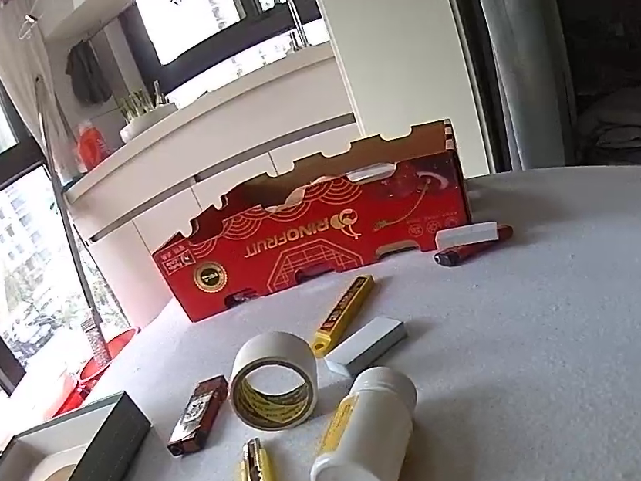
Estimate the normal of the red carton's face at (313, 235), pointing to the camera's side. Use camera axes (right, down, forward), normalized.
x=-0.18, y=0.38, z=-0.91

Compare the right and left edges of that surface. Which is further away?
The left edge.

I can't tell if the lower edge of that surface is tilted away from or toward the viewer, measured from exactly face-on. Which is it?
Away from the viewer.

